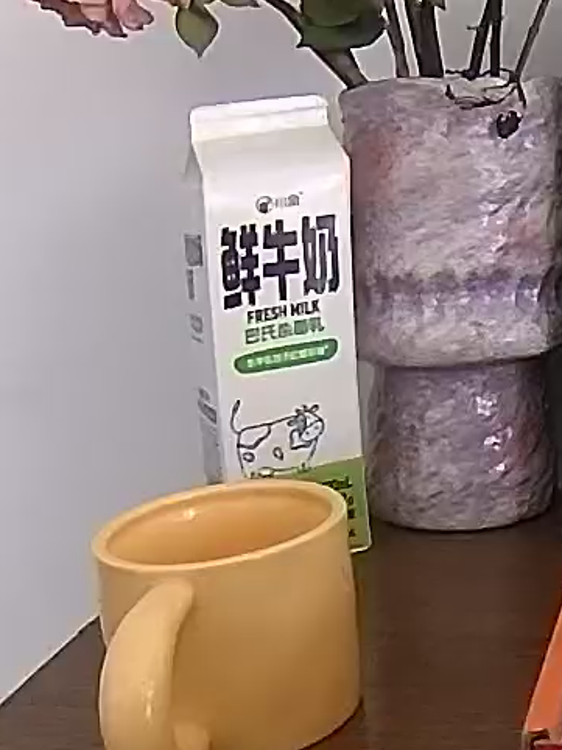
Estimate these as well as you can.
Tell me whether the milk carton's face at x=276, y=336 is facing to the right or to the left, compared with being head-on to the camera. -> Right
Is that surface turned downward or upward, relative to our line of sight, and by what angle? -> 6° down
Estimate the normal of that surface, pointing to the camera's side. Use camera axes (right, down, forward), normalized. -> x=0.23, y=0.13, z=-0.96
